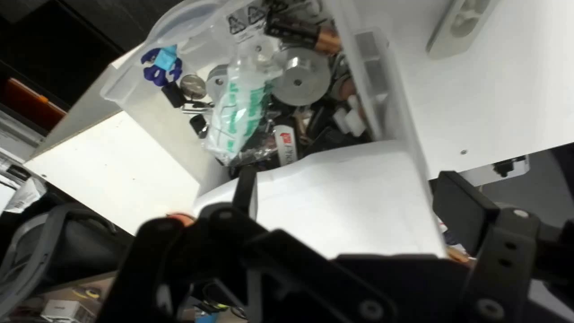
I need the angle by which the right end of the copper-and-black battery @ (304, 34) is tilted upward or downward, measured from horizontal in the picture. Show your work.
Ends: right (342, 46); left (266, 21)
Result: 18° down.
